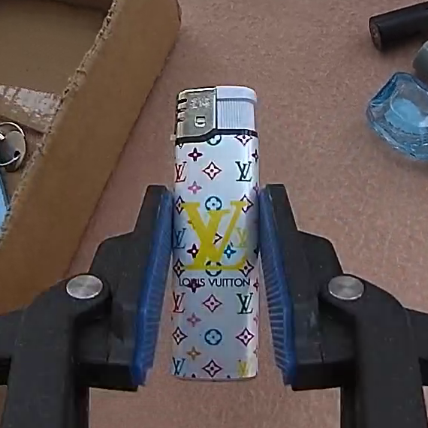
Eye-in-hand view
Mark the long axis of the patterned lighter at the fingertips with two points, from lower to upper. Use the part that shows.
(210, 381) and (222, 85)
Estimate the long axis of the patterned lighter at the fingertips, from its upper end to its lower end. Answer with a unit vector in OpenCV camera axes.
[-0.04, 1.00, -0.07]
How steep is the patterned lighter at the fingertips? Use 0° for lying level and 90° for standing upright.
10°.
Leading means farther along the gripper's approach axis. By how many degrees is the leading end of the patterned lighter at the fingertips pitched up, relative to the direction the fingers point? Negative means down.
55
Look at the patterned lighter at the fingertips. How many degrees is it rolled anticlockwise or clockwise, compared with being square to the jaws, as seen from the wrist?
3° clockwise.
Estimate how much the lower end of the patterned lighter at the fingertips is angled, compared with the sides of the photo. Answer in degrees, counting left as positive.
2
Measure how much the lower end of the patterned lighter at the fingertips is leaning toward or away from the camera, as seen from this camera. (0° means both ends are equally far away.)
2° toward.
